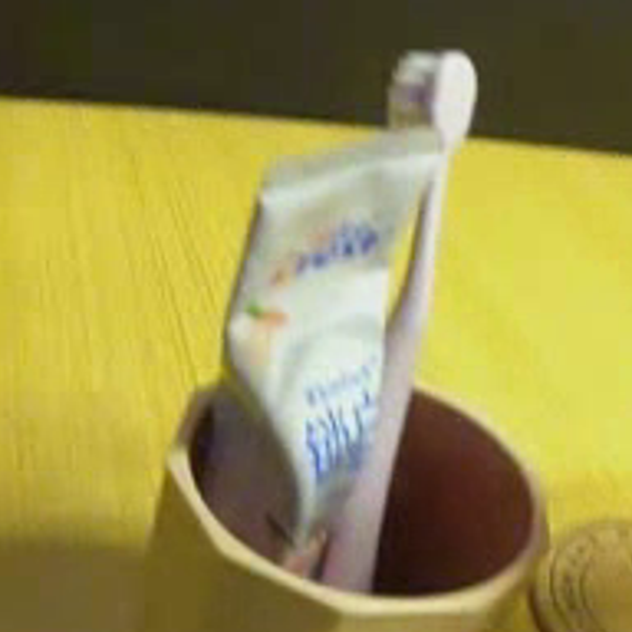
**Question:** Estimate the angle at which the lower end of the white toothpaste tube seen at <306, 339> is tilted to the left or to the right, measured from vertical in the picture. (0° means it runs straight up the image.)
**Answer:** Left by 12°.

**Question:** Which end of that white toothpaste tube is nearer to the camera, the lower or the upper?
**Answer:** Upper.

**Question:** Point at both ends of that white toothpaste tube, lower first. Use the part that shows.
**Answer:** <258, 563> and <351, 115>

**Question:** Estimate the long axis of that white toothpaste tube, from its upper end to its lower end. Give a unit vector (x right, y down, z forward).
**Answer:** [-0.17, 0.94, 0.31]

